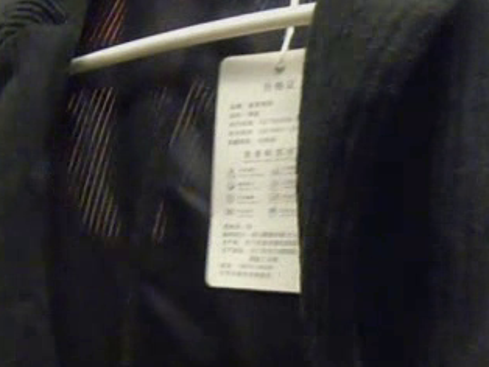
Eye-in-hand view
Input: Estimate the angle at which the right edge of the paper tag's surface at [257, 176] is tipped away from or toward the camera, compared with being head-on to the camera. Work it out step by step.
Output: Normal (right, down, forward): [-0.42, -0.11, -0.90]
Result: Toward by 23°
